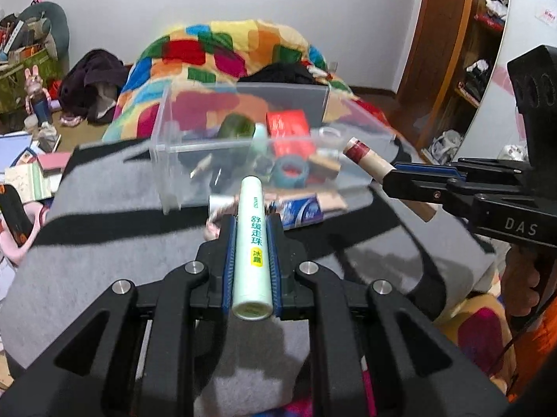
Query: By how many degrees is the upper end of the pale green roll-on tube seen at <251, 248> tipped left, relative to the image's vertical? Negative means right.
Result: 0
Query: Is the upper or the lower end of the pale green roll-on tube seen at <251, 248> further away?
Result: The upper end
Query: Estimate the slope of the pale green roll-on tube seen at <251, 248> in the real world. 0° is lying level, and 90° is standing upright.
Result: 12°
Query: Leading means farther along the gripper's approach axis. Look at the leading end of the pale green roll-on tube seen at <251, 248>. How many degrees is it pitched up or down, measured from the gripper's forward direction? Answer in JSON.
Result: {"direction": "up", "degrees": 8}
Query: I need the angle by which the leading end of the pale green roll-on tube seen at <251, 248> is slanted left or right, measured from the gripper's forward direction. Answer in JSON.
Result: {"direction": "none", "degrees": 0}
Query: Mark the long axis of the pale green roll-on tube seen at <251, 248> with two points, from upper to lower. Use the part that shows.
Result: <251, 176> and <251, 320>
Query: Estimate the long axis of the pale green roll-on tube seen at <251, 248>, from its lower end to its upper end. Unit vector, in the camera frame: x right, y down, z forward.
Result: [-0.10, -0.57, 0.82]
